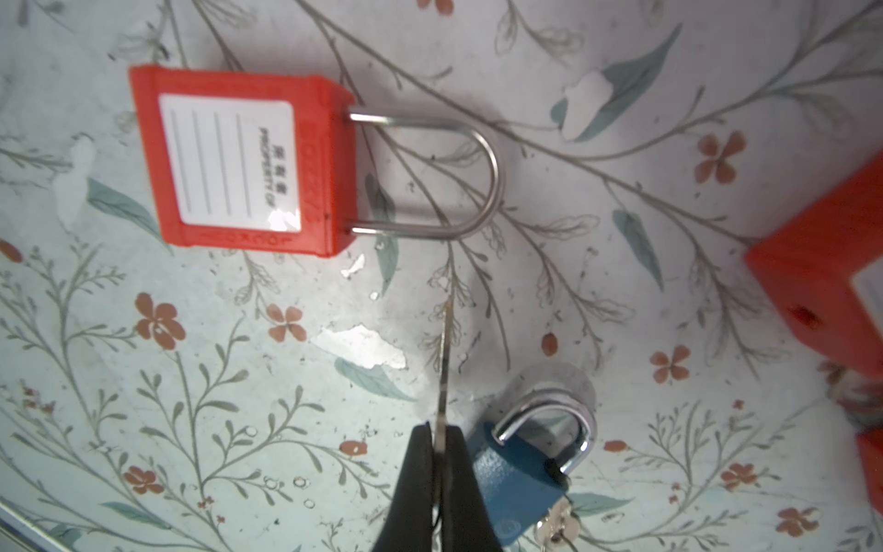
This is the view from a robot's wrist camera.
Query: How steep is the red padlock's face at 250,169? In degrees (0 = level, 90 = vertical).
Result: 2 degrees
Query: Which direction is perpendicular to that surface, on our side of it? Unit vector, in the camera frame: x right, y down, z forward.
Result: [-0.03, 0.37, -0.93]
